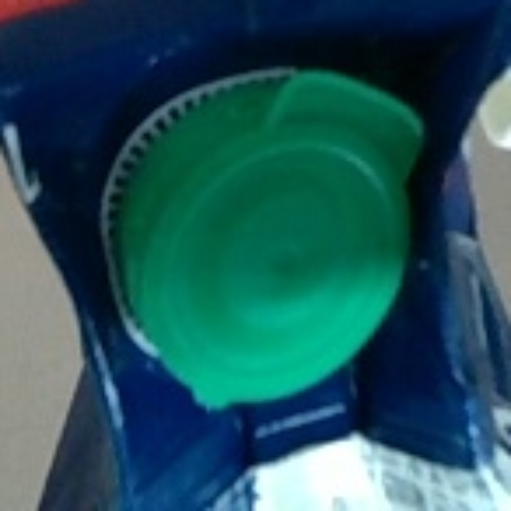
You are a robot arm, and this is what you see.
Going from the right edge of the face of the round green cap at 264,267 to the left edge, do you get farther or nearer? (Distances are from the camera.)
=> nearer
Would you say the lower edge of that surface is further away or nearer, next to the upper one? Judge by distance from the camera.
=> further away
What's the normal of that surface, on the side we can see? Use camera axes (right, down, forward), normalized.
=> x=0.12, y=0.51, z=-0.85
